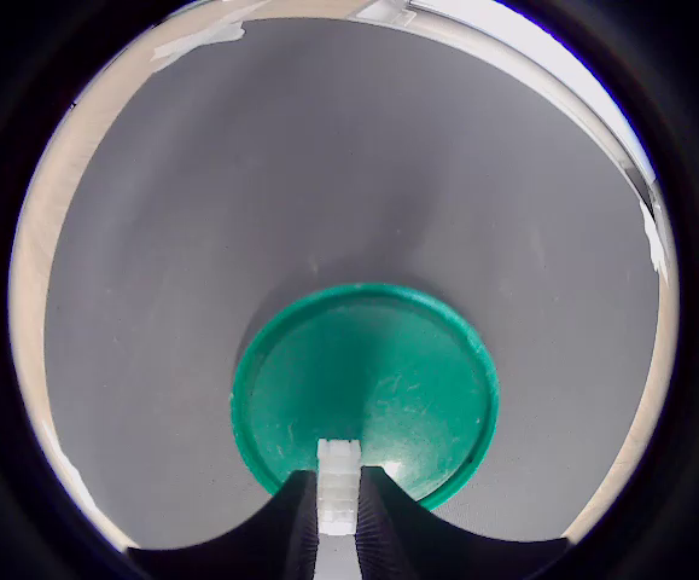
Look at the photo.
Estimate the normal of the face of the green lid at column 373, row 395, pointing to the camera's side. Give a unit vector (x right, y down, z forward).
(0.00, -0.08, -1.00)

